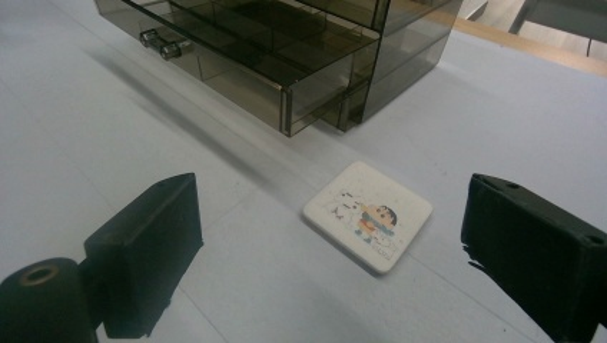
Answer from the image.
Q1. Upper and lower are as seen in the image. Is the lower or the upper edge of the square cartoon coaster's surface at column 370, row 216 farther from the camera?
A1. Upper

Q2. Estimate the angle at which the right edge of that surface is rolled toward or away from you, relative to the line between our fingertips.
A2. 1 degree away

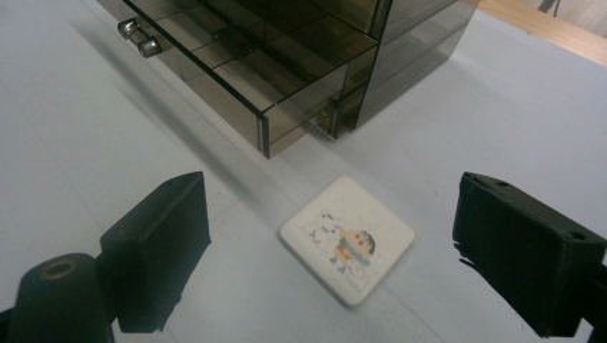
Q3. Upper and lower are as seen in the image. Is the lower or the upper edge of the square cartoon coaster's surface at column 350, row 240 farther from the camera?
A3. Upper

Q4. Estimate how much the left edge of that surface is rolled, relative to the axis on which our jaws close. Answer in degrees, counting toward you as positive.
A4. 2

